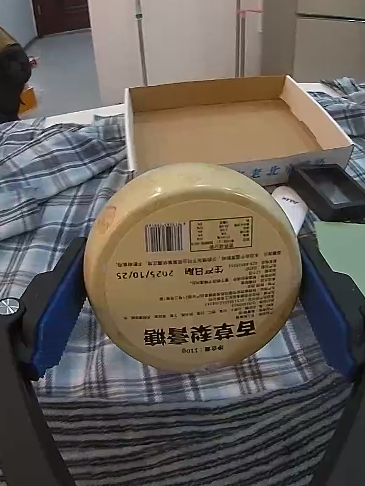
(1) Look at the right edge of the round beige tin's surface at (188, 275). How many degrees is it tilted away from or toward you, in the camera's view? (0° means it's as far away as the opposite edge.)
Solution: away by 4°
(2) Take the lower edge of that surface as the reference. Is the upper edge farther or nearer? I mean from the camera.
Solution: nearer
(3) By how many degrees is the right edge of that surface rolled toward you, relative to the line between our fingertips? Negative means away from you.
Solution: -4
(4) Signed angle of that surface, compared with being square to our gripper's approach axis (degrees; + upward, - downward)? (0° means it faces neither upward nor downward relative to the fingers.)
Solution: 16
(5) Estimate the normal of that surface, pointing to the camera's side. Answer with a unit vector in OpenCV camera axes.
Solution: [0.06, 0.26, -0.96]
